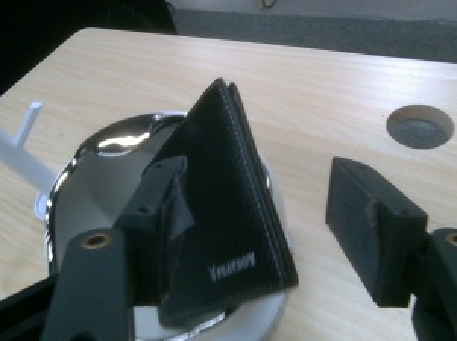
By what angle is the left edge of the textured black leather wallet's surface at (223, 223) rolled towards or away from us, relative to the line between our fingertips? away by 42°
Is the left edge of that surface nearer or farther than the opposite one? farther
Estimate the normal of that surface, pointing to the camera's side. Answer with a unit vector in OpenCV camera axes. (-0.66, -0.05, -0.75)
